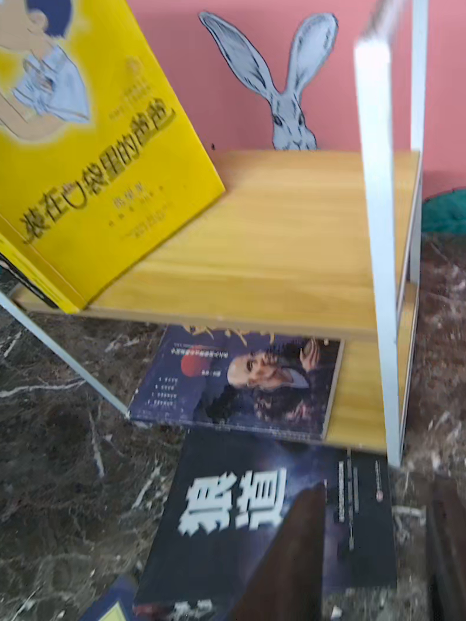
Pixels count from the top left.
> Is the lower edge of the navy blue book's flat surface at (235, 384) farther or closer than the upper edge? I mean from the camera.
Closer.
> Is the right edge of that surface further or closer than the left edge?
Closer.
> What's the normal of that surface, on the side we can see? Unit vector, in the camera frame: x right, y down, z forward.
(-0.35, -0.60, -0.72)
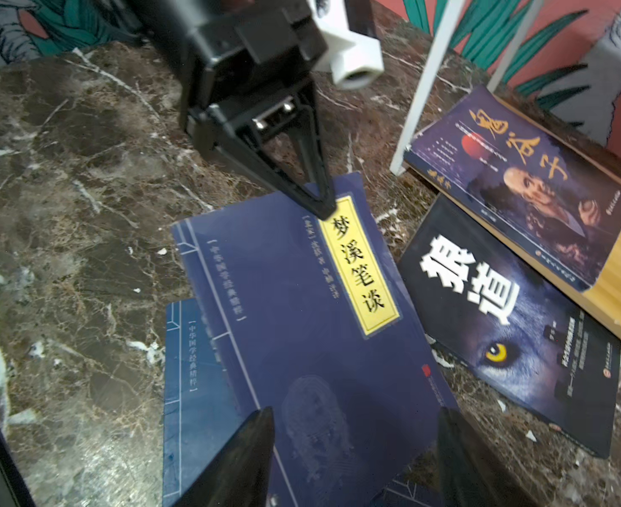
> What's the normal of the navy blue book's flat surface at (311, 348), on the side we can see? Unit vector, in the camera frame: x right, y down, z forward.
(0.31, -0.32, -0.90)
